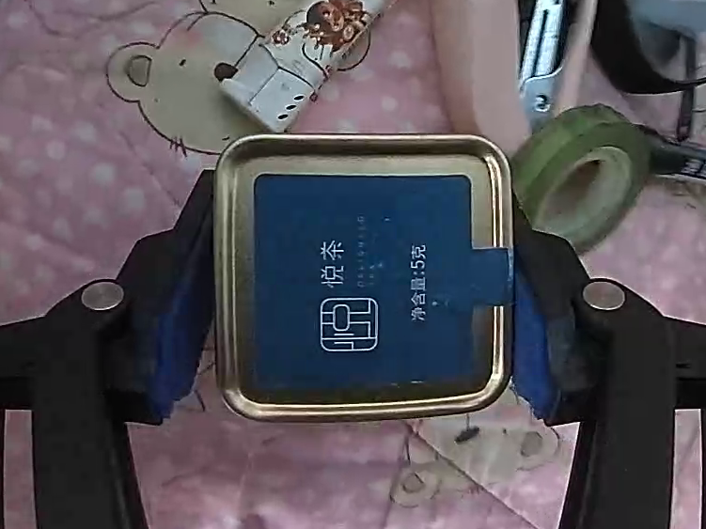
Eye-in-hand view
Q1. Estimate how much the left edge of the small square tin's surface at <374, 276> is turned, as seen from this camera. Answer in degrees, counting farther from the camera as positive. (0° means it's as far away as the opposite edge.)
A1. -6

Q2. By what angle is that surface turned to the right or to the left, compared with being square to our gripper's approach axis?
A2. right by 4 deg

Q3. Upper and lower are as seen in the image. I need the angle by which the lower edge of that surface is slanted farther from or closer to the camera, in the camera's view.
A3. farther by 5 deg

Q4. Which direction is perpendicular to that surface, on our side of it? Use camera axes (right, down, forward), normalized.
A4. (0.07, 0.06, -1.00)

